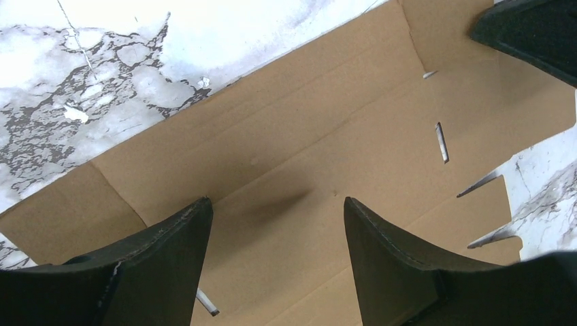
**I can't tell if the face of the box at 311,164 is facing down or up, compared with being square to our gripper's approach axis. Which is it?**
Up

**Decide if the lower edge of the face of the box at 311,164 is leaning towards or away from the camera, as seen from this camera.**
Away from the camera

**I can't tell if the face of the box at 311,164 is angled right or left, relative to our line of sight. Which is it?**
Right

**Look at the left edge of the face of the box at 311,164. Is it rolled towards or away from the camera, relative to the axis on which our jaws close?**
Towards the camera

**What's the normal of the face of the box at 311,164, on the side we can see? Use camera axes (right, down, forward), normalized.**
x=0.31, y=0.26, z=-0.91

